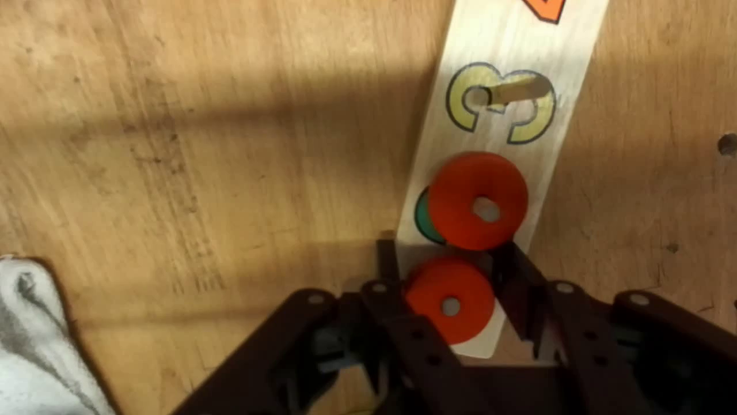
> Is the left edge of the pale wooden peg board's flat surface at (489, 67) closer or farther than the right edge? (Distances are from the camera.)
Closer.
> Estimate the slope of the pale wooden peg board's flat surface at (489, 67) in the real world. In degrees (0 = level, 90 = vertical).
2°.
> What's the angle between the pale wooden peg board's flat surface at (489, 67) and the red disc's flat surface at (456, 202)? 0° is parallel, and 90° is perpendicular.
8°.
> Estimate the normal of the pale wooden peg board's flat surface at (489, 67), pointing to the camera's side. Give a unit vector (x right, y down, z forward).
[0.08, 0.19, -0.98]
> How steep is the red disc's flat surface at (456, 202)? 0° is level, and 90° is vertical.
8°.
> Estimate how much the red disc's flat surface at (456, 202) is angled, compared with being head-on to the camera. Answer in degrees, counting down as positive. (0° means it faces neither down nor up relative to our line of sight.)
8
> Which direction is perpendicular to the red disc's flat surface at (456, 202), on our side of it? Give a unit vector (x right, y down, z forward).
[-0.05, 0.14, -0.99]
